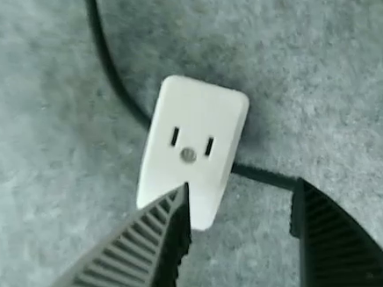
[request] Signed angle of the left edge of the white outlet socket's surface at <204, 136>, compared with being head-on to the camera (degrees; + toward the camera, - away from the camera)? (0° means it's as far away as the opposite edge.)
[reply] -8
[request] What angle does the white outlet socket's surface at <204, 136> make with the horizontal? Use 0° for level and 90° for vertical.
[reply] 5°
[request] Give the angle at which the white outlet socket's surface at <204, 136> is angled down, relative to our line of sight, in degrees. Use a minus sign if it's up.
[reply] 8
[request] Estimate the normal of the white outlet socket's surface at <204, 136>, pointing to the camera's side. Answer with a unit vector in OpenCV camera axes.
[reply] [-0.16, 0.16, -0.97]
